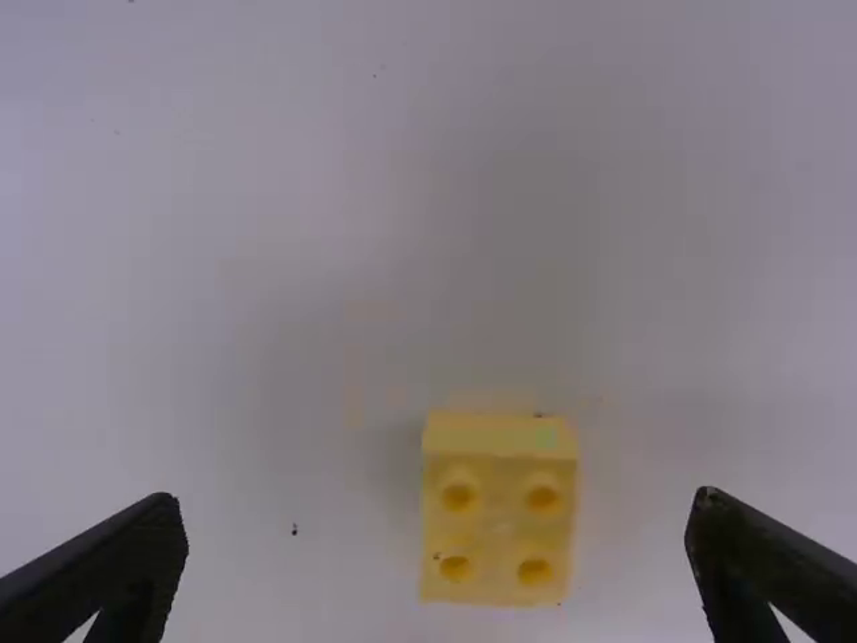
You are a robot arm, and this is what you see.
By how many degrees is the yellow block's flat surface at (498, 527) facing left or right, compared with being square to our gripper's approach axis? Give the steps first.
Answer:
Normal (right, down, forward): x=-0.05, y=0.24, z=-0.97
Fingers: x=0.01, y=-0.43, z=0.90
Result: 2° left.
